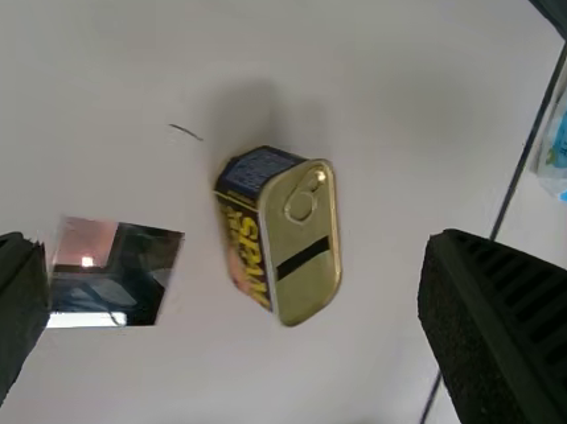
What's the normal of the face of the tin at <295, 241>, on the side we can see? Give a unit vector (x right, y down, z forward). [0.63, 0.33, -0.71]
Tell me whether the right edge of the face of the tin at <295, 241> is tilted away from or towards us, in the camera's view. away
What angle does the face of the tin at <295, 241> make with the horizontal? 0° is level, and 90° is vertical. 1°
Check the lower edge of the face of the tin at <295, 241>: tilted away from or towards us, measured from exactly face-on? away
